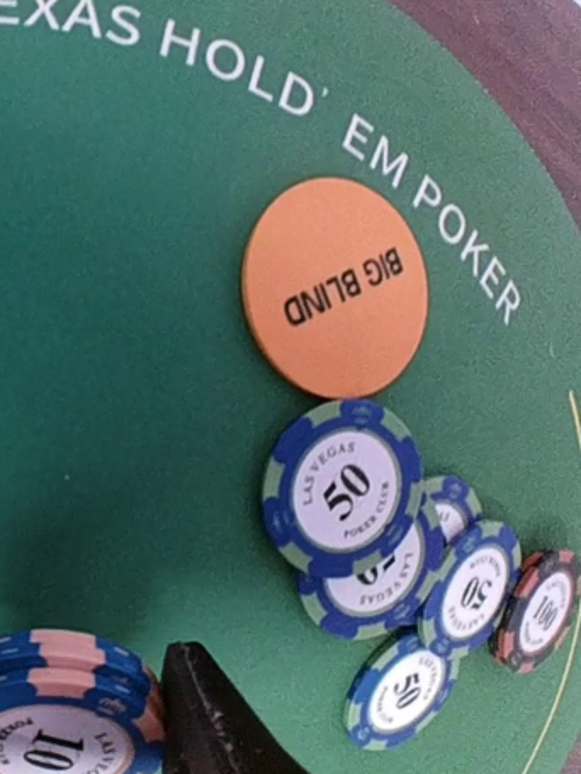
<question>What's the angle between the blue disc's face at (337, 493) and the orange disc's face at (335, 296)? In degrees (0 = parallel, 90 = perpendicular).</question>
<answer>9°</answer>
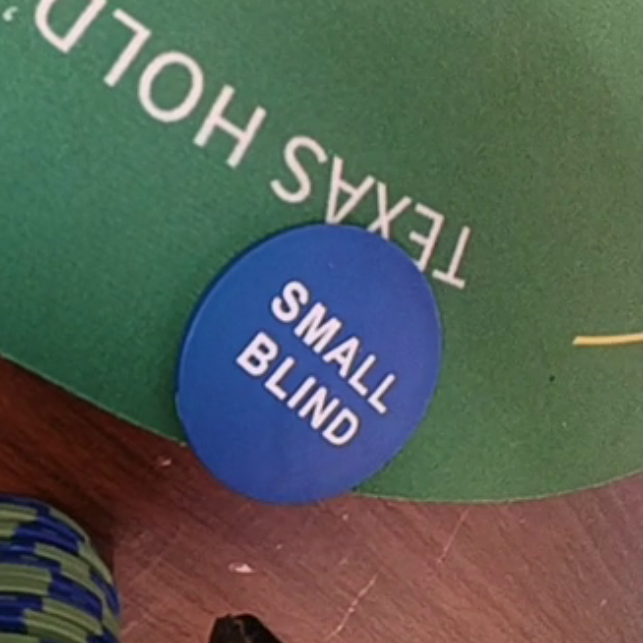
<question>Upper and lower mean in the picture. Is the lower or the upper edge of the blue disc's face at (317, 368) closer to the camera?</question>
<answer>the upper edge</answer>
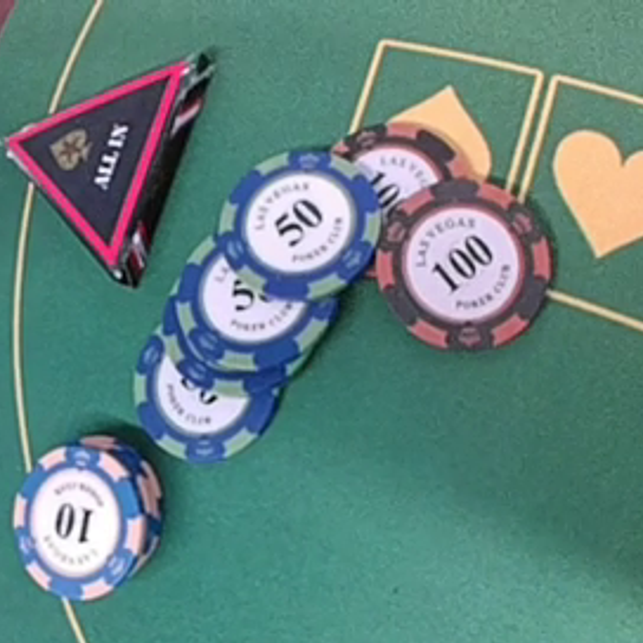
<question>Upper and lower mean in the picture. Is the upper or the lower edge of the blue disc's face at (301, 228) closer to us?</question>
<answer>the lower edge</answer>
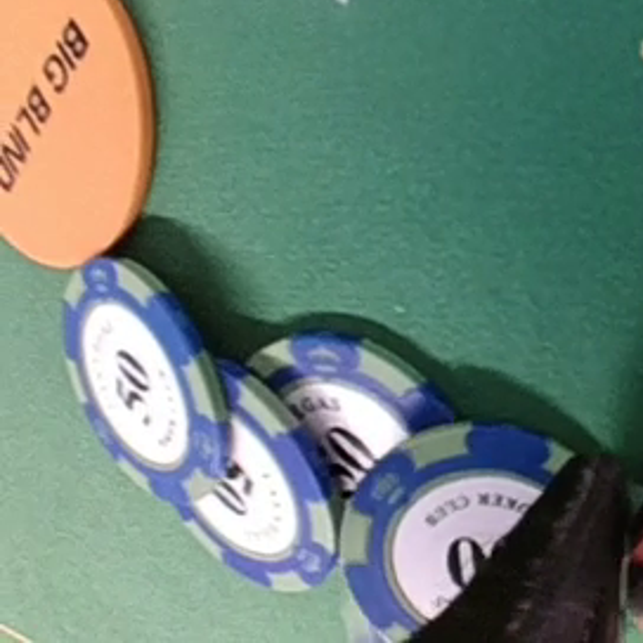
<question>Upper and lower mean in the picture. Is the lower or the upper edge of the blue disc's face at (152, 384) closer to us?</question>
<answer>the upper edge</answer>
